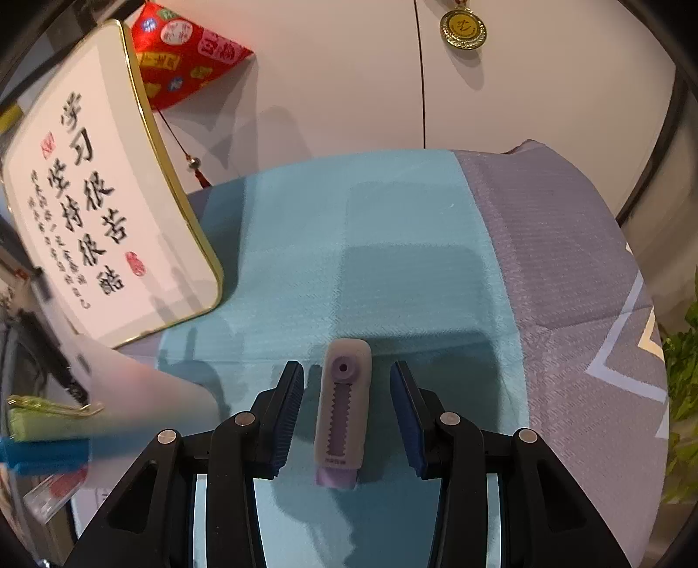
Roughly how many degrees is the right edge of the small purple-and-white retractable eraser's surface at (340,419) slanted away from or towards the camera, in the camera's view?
towards by 11 degrees
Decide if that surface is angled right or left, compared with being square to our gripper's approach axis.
left
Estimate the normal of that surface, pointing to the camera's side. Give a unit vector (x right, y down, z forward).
x=-0.16, y=-0.44, z=-0.88
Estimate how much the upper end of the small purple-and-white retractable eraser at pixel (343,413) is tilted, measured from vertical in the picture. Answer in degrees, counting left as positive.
-7
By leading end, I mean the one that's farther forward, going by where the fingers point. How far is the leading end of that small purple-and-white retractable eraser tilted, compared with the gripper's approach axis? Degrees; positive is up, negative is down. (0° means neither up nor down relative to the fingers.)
53
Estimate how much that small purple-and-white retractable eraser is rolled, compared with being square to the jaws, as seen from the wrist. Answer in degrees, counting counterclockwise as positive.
-8
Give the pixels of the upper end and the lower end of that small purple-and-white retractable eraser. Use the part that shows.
(352,338) and (334,488)
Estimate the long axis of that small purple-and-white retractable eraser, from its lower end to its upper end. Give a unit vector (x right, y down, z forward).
x=0.11, y=-0.90, z=0.43
